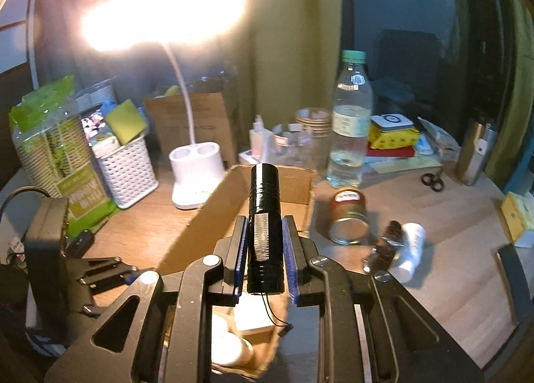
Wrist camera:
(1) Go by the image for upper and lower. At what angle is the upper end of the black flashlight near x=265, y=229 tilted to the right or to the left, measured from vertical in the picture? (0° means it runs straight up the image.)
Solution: to the right by 1°
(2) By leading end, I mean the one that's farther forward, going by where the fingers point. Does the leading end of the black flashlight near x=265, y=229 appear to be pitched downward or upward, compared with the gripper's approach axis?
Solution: upward
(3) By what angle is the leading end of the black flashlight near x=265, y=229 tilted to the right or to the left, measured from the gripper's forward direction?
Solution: to the right by 2°
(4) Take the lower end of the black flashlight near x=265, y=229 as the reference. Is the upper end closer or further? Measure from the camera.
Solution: further
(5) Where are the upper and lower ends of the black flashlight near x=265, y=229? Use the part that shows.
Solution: x=266, y=162 and x=264, y=295
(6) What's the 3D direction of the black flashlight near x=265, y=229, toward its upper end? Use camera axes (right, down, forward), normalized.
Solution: (0.01, -0.84, 0.55)
